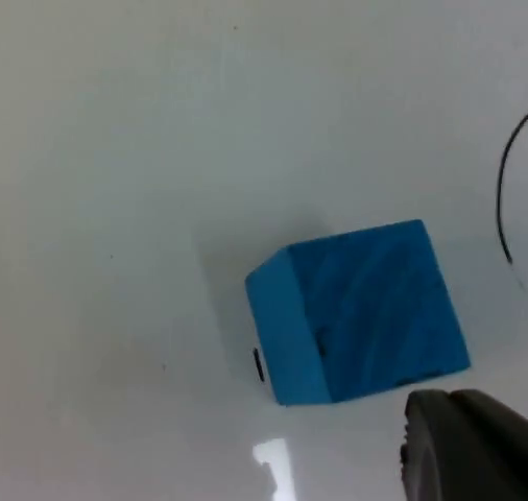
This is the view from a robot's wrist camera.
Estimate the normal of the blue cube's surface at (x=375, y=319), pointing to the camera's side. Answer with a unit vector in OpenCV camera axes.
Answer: (0.26, -0.27, -0.93)
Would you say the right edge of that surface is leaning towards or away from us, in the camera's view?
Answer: Away from us
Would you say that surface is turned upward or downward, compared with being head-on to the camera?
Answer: Upward
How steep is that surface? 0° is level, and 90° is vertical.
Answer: 2°
